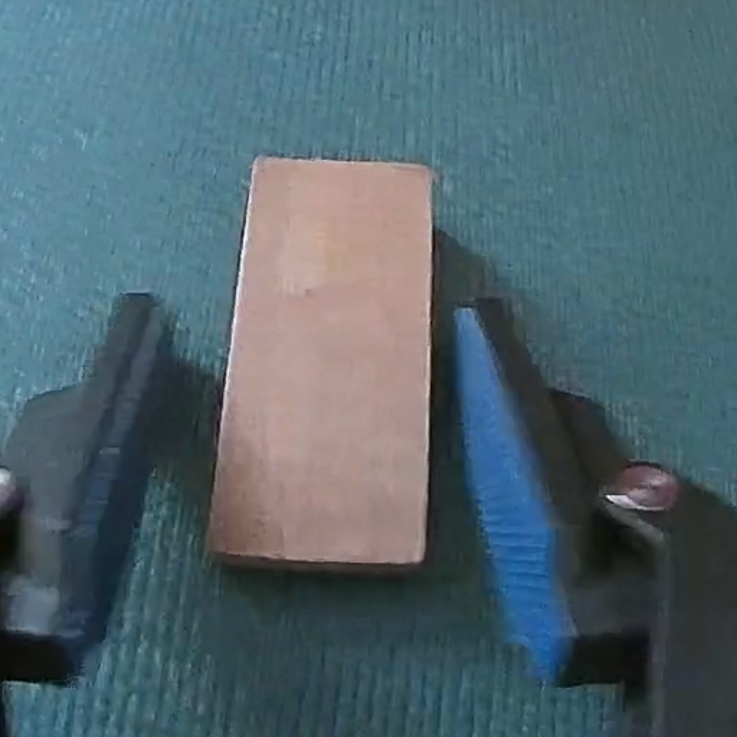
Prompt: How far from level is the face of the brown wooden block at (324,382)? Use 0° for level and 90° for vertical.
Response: 2 deg.

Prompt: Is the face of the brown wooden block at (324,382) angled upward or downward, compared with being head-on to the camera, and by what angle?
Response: Upward by 19 deg.

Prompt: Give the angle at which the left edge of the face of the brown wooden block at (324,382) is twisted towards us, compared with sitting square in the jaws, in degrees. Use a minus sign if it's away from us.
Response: -1

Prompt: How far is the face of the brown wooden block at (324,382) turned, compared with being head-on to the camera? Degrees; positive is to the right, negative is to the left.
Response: 0

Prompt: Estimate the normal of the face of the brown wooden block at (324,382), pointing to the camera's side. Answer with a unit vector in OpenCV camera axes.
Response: x=0.05, y=-0.35, z=-0.94

